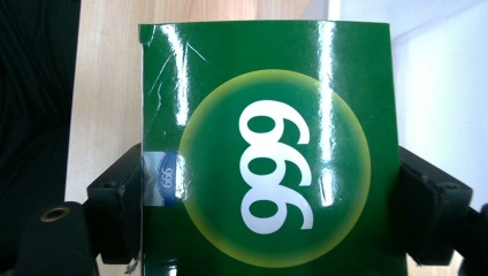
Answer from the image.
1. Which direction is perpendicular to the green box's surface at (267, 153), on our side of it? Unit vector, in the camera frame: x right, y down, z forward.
x=0.00, y=-0.05, z=-1.00
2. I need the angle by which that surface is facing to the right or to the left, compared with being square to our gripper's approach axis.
0 degrees.
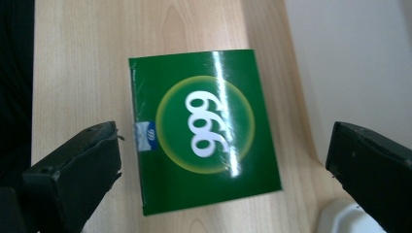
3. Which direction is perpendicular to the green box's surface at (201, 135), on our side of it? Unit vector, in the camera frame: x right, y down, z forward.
x=0.11, y=-0.20, z=-0.97
